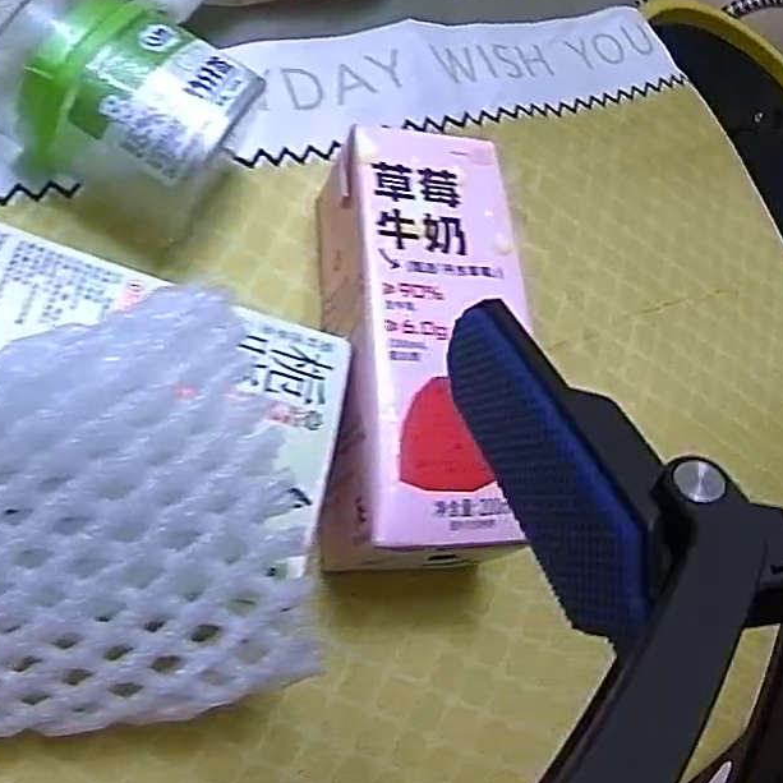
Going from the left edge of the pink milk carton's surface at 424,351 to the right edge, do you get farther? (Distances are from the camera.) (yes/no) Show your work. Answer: Normal (right, down, forward): (0.36, -0.35, -0.86)
Result: yes
